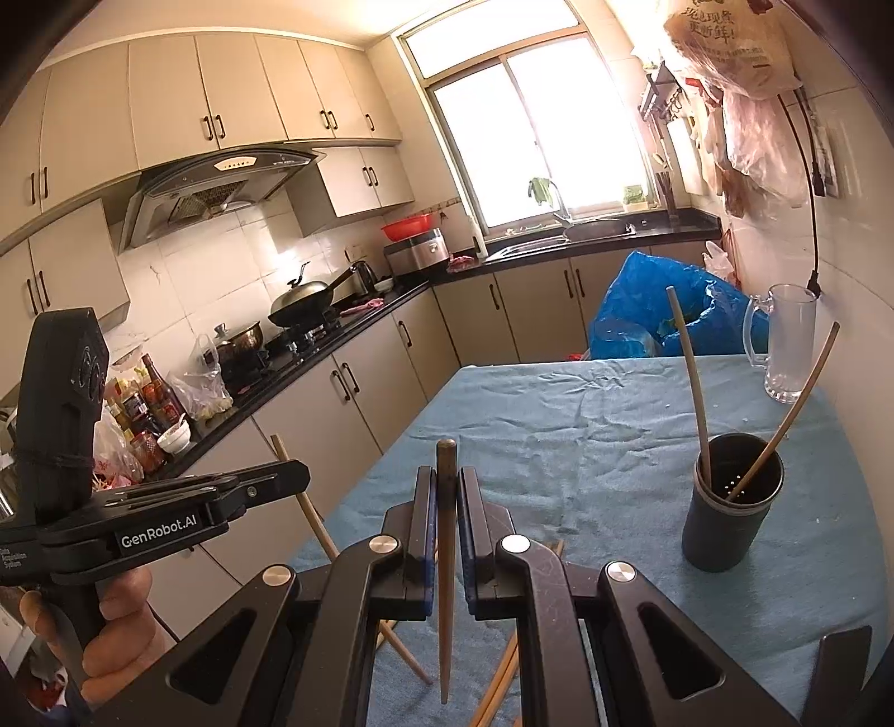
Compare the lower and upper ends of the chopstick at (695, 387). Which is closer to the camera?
The upper end
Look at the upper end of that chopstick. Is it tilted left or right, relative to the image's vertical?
Left
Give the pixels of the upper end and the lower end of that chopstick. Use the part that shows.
(668, 286) and (707, 491)
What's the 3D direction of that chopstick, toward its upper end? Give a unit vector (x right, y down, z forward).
x=-0.46, y=-0.87, z=-0.18
